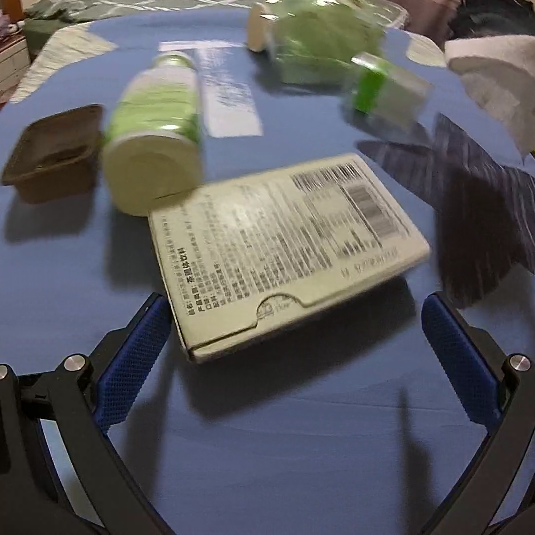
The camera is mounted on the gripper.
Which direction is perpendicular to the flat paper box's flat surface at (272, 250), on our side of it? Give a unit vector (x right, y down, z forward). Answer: x=0.10, y=-0.44, z=-0.89
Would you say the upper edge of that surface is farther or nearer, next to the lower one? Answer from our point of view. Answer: farther
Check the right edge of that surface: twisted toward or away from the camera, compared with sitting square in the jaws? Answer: away from the camera
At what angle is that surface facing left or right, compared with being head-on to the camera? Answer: right by 7 deg
